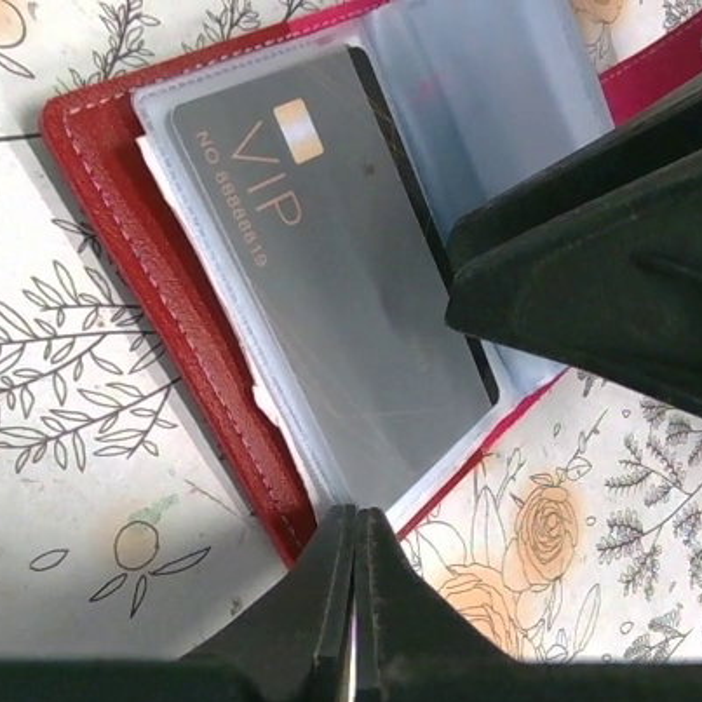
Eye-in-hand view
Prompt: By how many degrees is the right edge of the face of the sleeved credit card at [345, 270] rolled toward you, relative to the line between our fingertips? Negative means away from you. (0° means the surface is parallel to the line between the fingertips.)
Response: -42

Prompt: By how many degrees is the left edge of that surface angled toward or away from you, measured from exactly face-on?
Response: toward by 41°

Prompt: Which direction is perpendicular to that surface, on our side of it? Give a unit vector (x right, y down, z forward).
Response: (0.65, -0.11, -0.75)

